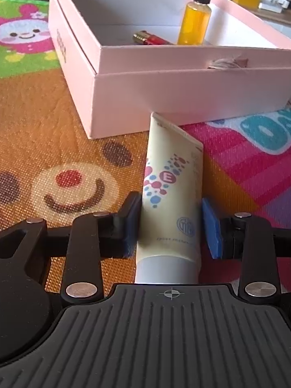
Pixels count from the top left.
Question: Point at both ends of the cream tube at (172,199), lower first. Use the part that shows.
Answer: (168,284) and (175,113)

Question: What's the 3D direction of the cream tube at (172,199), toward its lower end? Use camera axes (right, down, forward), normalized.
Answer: x=-0.09, y=0.71, z=-0.70

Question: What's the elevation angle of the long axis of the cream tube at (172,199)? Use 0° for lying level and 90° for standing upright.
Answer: 6 degrees

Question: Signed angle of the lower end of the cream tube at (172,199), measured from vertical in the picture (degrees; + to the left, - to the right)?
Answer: 2

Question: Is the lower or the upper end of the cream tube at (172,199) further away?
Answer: The upper end

